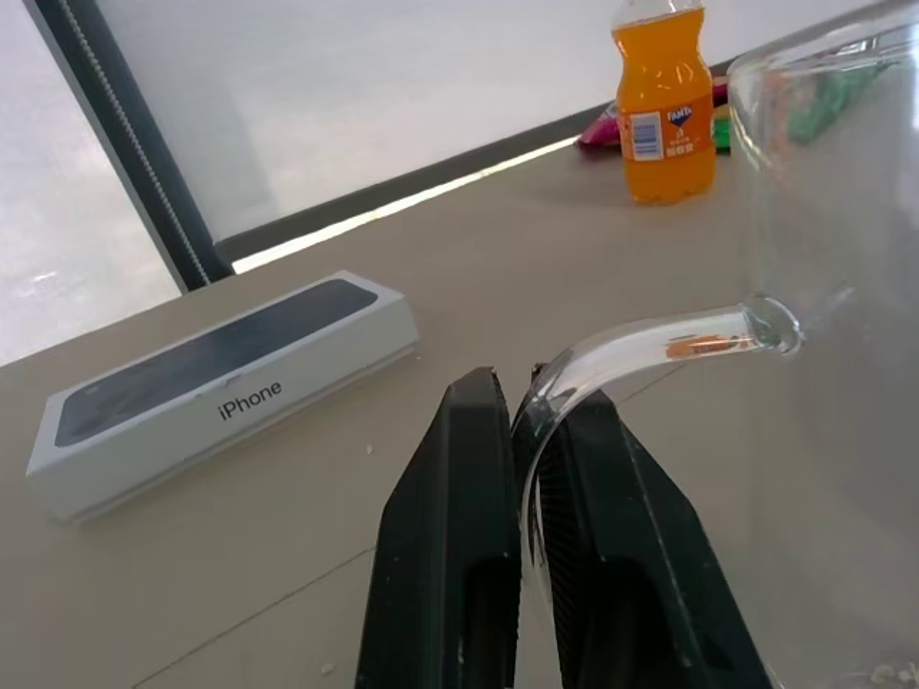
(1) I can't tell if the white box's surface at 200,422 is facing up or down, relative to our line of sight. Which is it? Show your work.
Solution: Normal (right, down, forward): x=0.44, y=0.09, z=-0.89
Result: Down
